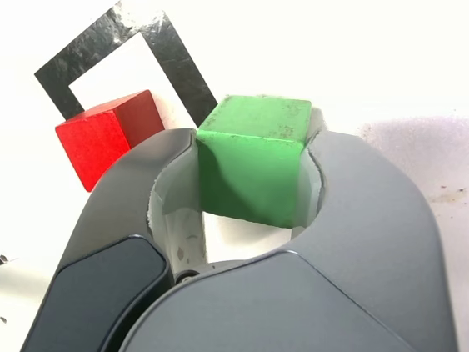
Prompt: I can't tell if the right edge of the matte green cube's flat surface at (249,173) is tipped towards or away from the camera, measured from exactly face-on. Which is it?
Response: Towards.

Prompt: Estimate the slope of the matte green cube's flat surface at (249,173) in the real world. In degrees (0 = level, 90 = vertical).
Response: 4 degrees.

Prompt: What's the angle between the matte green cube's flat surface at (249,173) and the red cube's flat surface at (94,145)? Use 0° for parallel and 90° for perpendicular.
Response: 3 degrees.

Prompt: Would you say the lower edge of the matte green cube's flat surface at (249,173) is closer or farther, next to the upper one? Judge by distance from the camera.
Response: Farther.

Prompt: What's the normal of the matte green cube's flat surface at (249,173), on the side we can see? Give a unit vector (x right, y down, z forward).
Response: x=-0.27, y=0.44, z=-0.86

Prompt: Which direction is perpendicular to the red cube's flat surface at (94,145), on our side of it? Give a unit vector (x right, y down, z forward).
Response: x=-0.21, y=0.44, z=-0.87

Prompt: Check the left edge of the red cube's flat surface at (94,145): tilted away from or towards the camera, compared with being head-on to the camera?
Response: Away.

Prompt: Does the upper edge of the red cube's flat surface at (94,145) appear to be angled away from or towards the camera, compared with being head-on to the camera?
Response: Towards.

